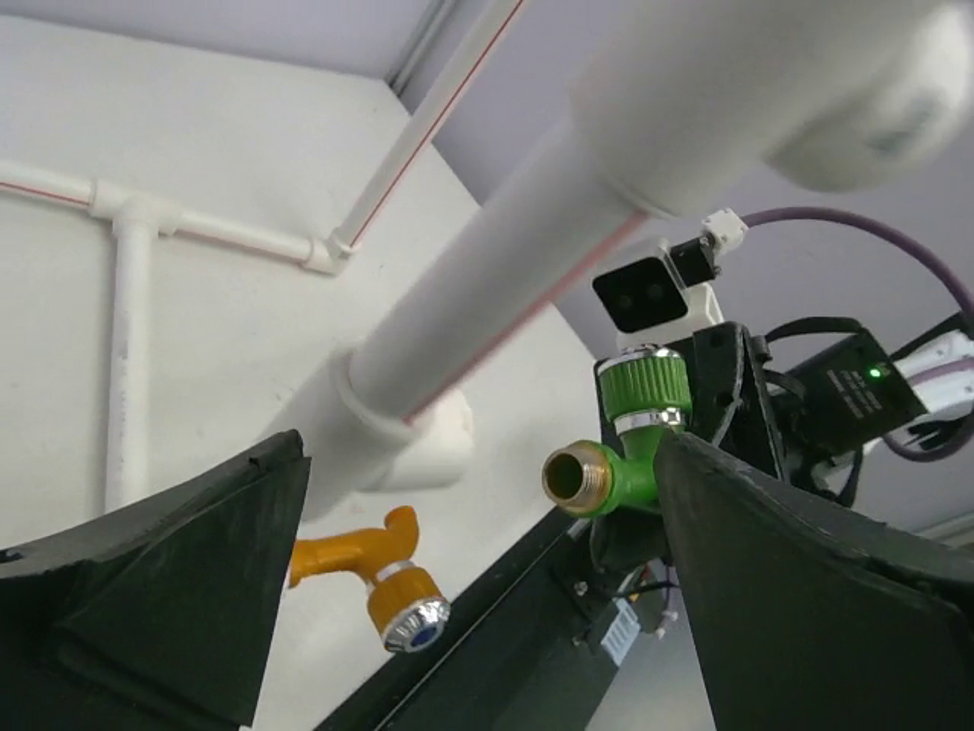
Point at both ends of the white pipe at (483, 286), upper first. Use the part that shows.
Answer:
(605, 161) and (367, 405)
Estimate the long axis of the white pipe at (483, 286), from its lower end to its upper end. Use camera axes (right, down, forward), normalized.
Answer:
(0.58, -0.51, -0.63)
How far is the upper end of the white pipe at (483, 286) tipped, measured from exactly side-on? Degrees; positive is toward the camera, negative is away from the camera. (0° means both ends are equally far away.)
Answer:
37
